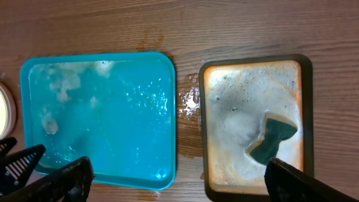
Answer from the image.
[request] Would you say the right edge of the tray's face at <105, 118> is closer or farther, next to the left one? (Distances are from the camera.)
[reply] closer
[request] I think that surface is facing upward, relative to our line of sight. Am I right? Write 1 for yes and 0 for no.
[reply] 0
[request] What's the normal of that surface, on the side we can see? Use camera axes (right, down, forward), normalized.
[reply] (-0.22, 0.08, -0.97)
